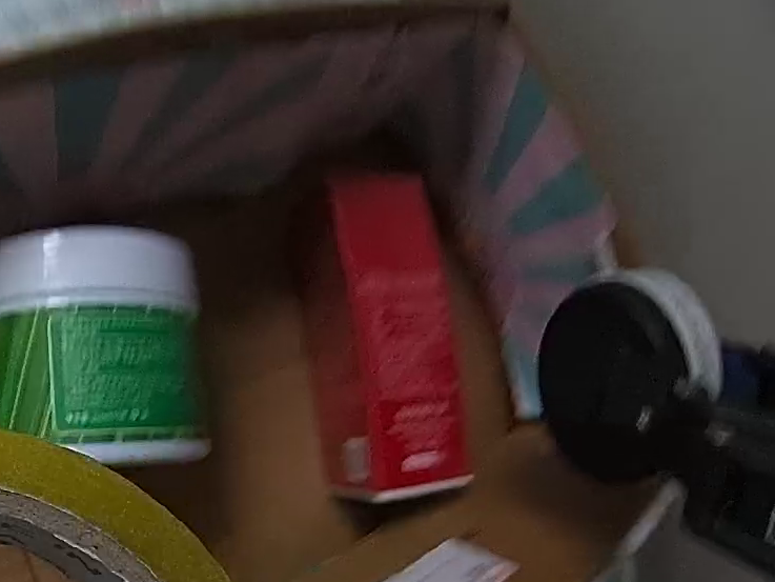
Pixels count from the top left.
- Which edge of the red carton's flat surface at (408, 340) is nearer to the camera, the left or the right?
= The left edge
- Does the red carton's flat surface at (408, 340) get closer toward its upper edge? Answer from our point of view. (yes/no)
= No
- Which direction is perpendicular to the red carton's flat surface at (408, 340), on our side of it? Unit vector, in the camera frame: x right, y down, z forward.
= (0.54, -0.25, -0.81)
